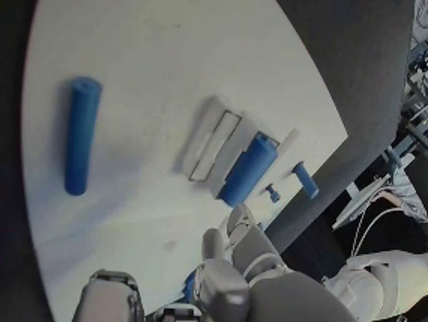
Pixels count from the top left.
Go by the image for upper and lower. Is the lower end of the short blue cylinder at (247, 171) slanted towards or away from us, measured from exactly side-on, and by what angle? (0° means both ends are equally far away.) 22° away from us.
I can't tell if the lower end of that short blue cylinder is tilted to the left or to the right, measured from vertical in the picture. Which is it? To the left.
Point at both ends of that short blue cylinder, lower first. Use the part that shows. (224, 202) and (271, 140)
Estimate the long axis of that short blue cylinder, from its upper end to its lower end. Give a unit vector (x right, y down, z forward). x=-0.55, y=0.72, z=0.43
